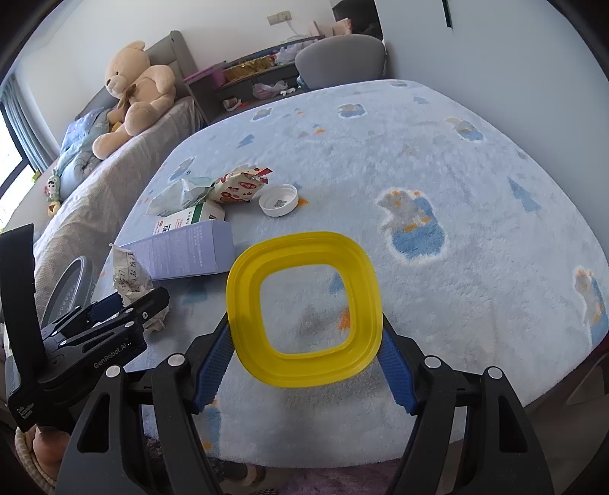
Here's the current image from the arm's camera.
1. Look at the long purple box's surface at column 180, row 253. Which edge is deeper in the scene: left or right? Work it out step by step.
Normal (right, down, forward): (-0.23, -0.02, -0.97)
Result: Left.
